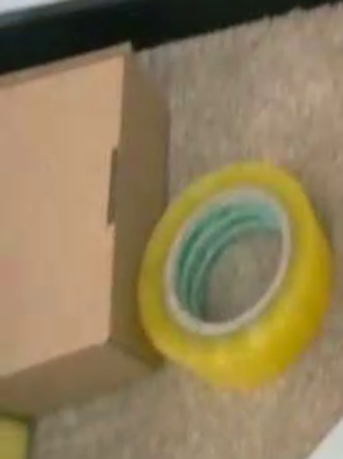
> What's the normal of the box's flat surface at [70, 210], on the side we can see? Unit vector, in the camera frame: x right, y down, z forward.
[-0.43, -0.47, -0.77]
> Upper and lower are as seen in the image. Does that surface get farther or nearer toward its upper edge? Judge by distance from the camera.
farther
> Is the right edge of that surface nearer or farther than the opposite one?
nearer
